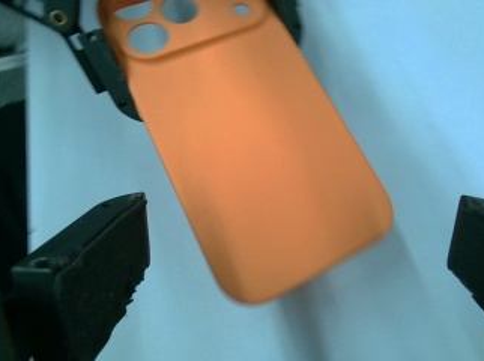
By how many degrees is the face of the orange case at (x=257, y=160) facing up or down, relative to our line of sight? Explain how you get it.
Normal (right, down, forward): (0.02, -0.31, -0.95)
Result: up by 21 degrees

